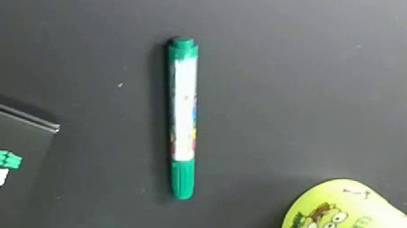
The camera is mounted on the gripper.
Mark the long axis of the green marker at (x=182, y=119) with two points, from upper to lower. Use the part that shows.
(x=183, y=37) and (x=182, y=199)

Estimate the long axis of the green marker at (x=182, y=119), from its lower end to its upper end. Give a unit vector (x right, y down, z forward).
(0.00, -0.94, -0.35)

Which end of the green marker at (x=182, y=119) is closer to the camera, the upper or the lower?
upper

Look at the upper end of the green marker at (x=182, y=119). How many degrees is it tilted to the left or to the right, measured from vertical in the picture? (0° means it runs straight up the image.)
0°

